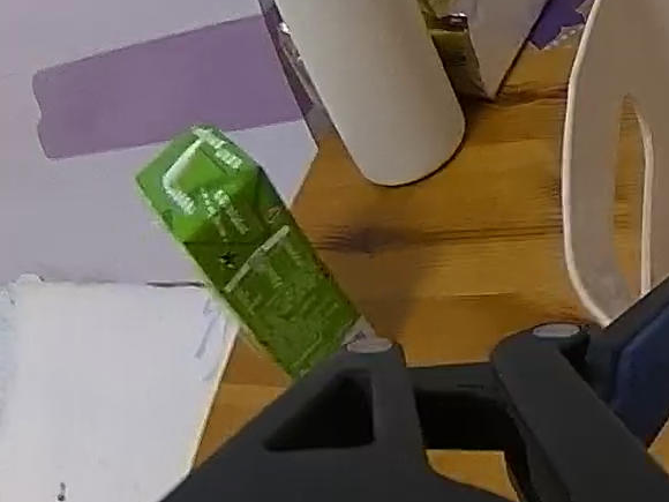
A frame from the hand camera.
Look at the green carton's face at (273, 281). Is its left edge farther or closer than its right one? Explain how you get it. Normal (right, down, forward): (0.48, 0.34, -0.81)
Result: closer
